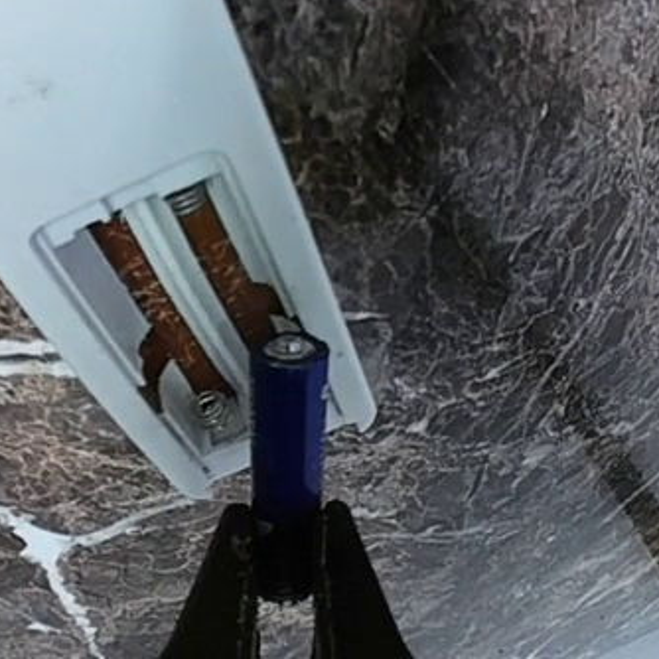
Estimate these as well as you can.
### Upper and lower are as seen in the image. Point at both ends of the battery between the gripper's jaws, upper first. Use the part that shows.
(291, 332) and (284, 601)

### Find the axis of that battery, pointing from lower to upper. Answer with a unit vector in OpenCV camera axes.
[0.04, -0.93, -0.38]

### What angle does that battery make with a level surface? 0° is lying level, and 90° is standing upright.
22°.

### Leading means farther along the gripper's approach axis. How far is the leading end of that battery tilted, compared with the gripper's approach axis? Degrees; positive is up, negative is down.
75

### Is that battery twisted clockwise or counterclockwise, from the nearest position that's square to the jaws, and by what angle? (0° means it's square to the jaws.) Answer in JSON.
{"direction": "clockwise", "degrees": 2}

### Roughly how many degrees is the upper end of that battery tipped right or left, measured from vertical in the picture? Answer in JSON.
{"direction": "right", "degrees": 2}

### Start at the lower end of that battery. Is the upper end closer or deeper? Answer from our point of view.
Closer.

